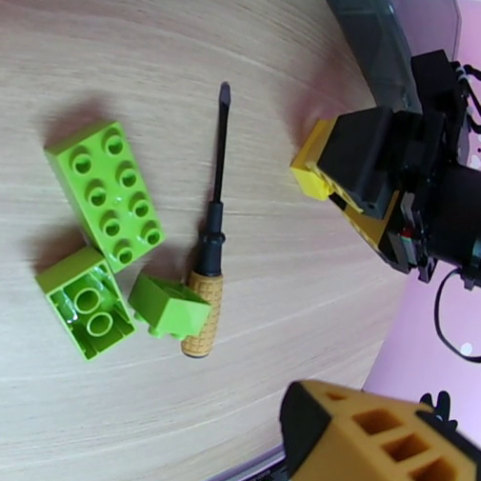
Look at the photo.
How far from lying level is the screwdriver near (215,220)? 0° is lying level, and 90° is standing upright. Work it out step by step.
Ends: lower (201,358); upper (221,82)
Axis, upper to lower (right, down, forward): x=-0.09, y=0.99, z=0.14
Up: x=0.68, y=0.32, z=-0.66
Result: 9°
